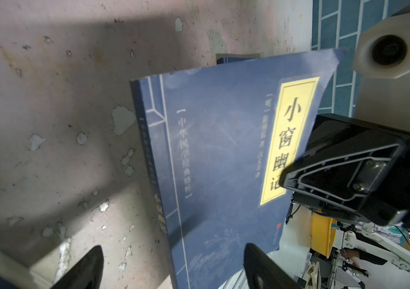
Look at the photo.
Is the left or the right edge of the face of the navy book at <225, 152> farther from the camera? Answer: right
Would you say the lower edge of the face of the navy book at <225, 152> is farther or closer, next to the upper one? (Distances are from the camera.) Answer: farther
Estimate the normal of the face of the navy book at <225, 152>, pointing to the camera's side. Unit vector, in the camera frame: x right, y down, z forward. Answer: [0.61, 0.29, -0.74]
